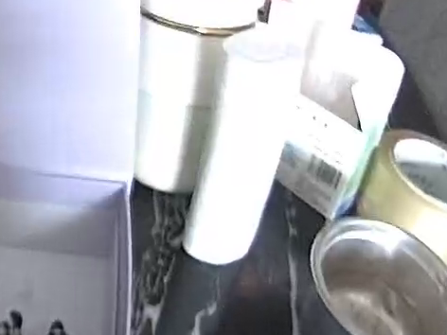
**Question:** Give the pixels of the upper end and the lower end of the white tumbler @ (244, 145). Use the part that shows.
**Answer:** (271, 26) and (208, 263)

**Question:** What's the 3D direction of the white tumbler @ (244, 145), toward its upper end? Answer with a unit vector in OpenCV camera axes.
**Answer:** [0.23, -0.81, -0.54]

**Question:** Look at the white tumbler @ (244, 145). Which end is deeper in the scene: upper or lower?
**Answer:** lower

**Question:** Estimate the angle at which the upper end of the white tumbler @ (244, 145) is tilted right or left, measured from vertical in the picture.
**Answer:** 15 degrees right

